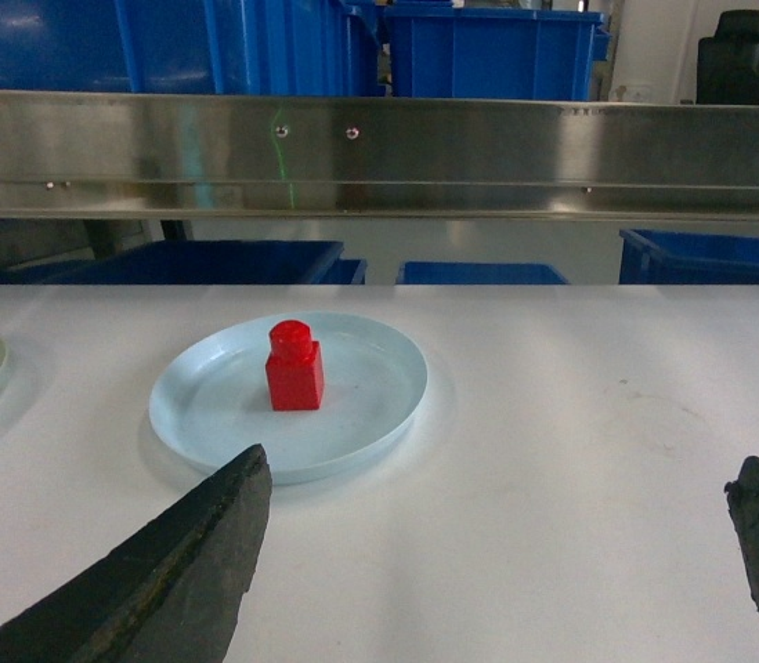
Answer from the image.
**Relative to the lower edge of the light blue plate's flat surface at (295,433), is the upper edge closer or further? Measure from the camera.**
further

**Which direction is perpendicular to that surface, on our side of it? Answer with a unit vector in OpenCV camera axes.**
(-0.03, -0.84, -0.54)

